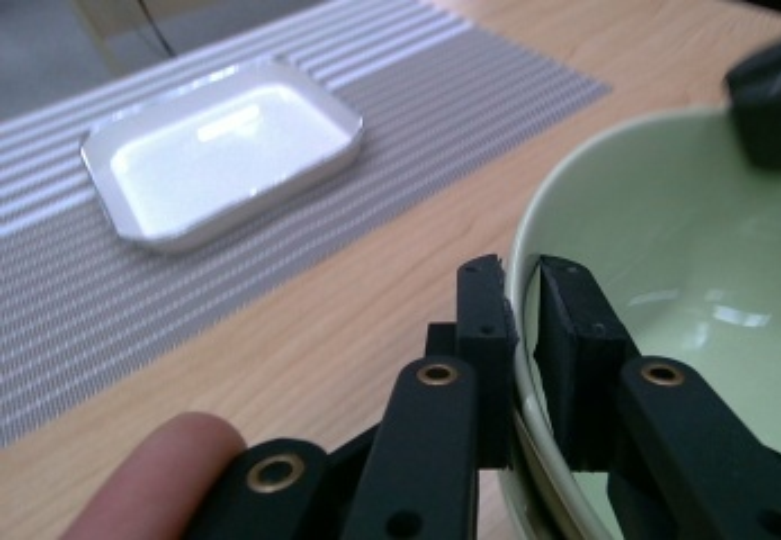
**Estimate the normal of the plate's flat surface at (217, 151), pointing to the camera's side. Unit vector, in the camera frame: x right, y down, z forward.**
[-0.19, -0.63, -0.75]

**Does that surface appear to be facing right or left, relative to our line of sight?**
Left

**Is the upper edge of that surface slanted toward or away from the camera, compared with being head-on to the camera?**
Away

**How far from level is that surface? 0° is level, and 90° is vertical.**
1°

